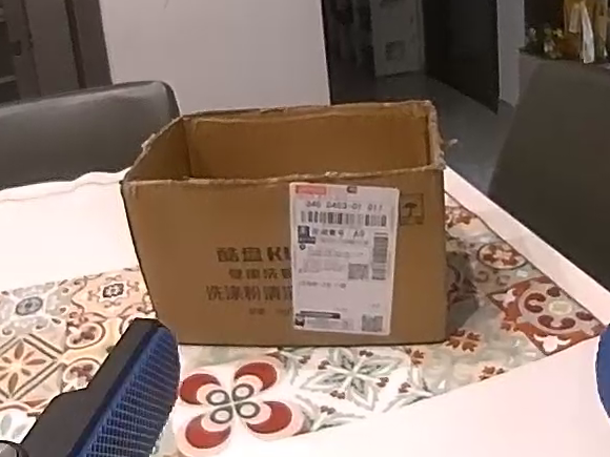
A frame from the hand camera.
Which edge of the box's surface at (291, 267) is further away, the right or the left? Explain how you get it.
Normal (right, down, forward): [-0.14, 0.50, -0.85]
Result: The left edge
